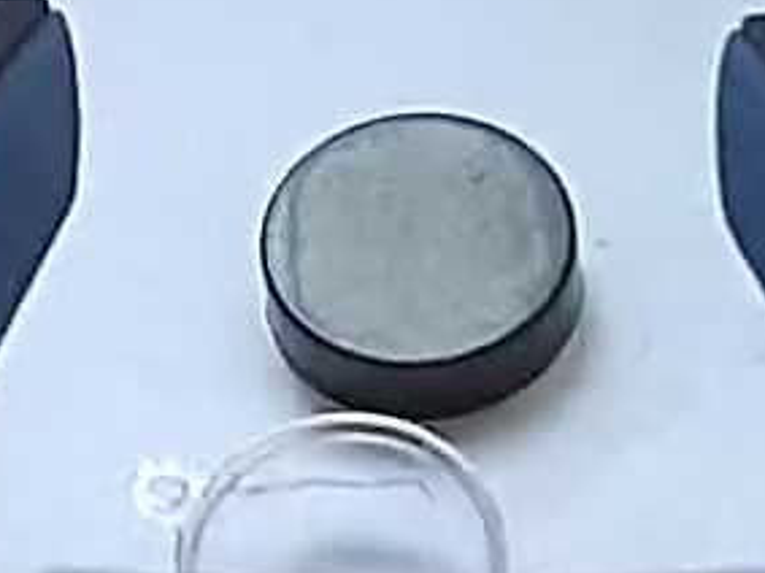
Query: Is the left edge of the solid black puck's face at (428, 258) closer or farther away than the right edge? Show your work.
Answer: Normal (right, down, forward): (-0.15, -0.52, -0.84)
Result: farther away
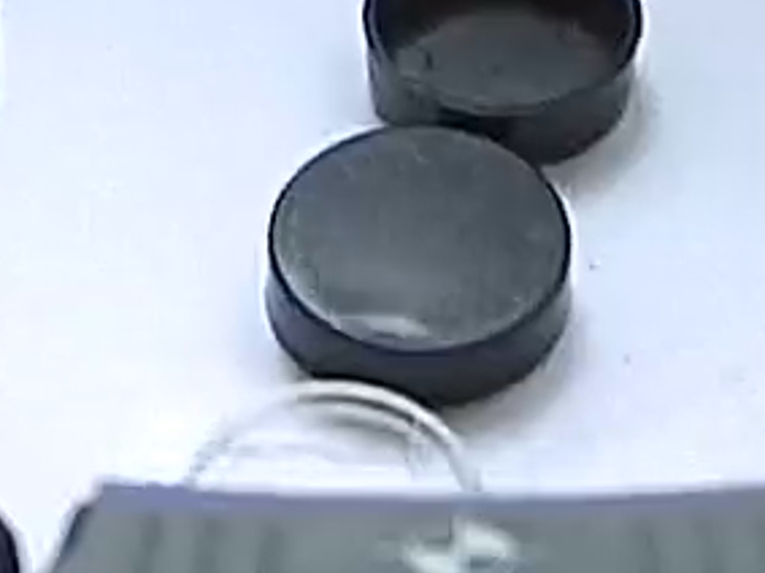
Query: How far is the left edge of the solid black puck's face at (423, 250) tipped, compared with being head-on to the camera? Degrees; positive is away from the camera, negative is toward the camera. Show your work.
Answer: Normal (right, down, forward): (-0.04, -0.57, -0.82)
Result: 2
